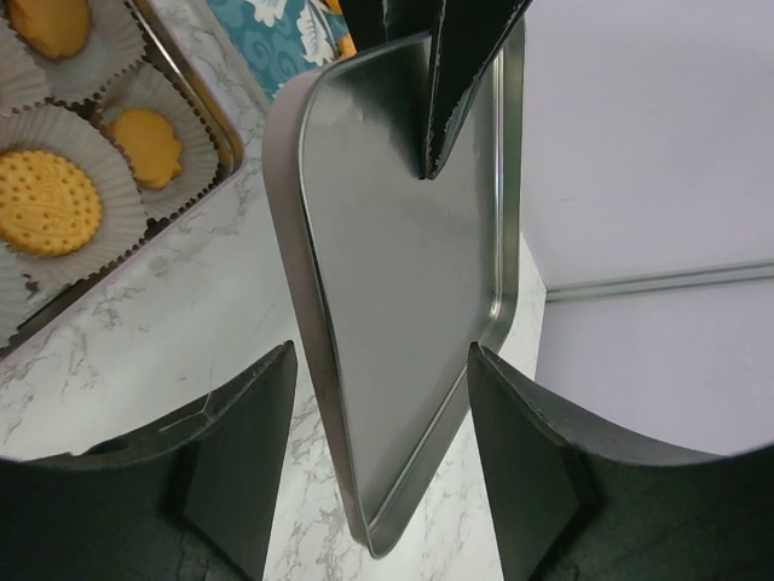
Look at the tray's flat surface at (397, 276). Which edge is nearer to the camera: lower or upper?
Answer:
upper
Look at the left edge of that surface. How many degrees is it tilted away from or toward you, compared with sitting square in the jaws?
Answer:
toward by 61°
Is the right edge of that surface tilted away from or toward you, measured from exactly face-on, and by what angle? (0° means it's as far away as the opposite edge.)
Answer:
away by 65°
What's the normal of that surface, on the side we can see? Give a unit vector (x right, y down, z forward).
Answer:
x=0.88, y=0.19, z=-0.43
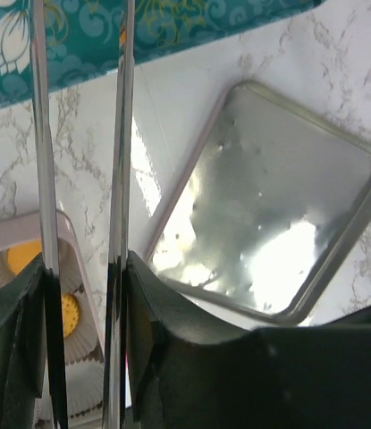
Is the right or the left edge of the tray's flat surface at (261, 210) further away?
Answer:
right
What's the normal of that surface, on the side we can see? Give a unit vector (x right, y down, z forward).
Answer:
x=0.39, y=0.29, z=-0.87
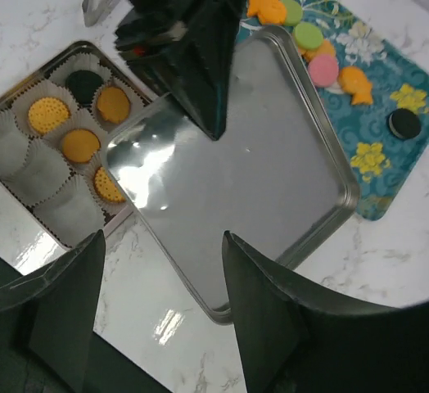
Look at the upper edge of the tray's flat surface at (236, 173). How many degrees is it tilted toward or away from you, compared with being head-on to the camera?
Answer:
toward by 3°
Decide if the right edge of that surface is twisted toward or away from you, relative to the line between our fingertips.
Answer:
away
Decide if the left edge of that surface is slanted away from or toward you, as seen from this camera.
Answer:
toward
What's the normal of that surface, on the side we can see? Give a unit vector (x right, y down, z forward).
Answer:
x=0.50, y=0.10, z=-0.86
